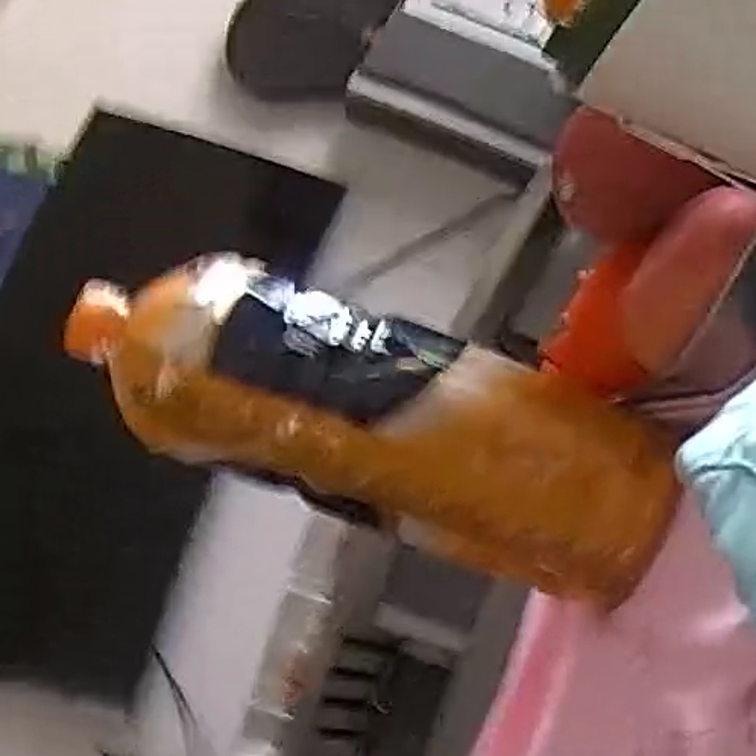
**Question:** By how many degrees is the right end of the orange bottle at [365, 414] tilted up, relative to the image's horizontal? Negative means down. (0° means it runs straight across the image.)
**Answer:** -23

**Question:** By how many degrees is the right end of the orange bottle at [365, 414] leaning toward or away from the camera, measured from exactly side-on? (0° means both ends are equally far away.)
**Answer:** Toward the camera by 4°.

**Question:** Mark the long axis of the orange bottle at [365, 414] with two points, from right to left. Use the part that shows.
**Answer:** [658, 545] and [77, 300]

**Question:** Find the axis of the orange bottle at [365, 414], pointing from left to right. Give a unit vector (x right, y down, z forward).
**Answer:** [0.90, 0.43, -0.07]

